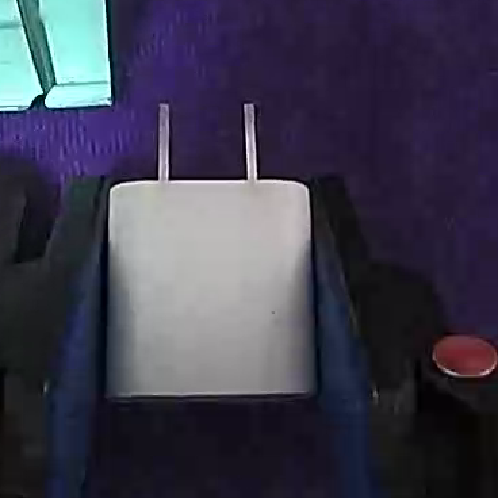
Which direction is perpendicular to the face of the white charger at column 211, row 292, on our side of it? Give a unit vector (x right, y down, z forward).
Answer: x=0.07, y=-0.04, z=-1.00
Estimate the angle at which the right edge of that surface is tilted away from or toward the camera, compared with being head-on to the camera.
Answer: Away by 2°
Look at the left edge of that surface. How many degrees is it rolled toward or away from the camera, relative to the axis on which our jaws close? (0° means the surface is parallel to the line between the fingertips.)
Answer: 0°
